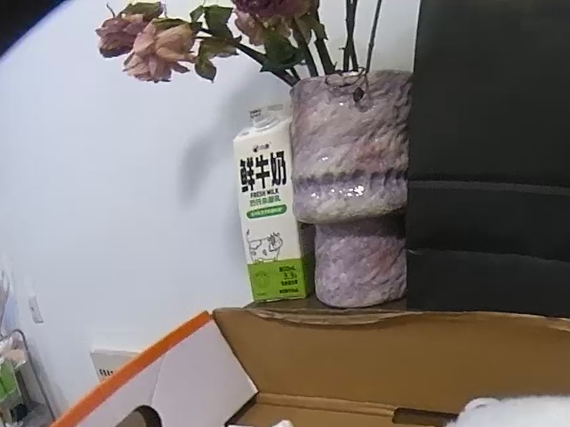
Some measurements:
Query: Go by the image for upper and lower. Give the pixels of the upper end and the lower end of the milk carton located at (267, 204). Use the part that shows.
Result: (262, 107) and (279, 302)
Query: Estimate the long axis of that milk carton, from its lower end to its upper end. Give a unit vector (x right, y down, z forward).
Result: (-0.14, -0.99, -0.09)
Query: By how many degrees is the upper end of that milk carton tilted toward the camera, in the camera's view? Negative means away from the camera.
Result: 4
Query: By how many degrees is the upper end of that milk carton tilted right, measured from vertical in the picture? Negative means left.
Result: -5
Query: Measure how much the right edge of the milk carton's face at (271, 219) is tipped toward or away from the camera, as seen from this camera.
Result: toward by 28°
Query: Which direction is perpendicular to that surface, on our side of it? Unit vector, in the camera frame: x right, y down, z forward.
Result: (-0.44, 0.14, -0.89)
